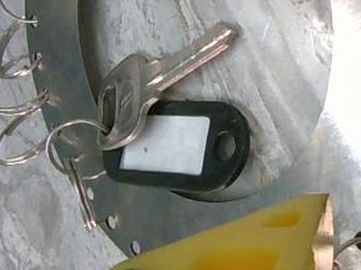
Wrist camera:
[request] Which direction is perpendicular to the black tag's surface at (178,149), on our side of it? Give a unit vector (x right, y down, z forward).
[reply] (-0.72, -0.09, -0.69)
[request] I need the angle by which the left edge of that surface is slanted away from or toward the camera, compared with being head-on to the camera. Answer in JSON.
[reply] {"direction": "away", "degrees": 47}
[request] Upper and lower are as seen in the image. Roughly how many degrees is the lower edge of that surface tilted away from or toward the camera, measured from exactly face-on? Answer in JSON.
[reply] {"direction": "toward", "degrees": 5}
